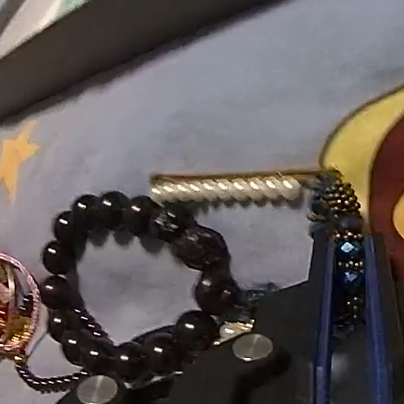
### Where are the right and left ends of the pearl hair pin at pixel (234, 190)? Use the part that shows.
(320, 187) and (149, 191)

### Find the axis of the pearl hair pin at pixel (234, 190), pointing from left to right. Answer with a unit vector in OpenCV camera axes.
(0.83, -0.01, -0.56)

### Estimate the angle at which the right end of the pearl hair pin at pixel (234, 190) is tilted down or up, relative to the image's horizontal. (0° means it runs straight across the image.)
1 deg up

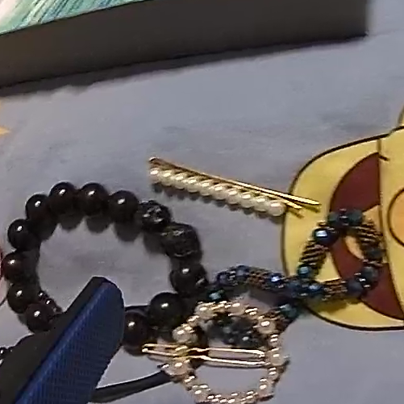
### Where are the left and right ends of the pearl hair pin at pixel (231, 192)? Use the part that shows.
(146, 170) and (317, 213)

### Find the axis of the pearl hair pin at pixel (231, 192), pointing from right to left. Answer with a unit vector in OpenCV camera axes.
(-0.90, -0.23, 0.36)

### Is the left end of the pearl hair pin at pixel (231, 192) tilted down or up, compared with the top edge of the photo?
up

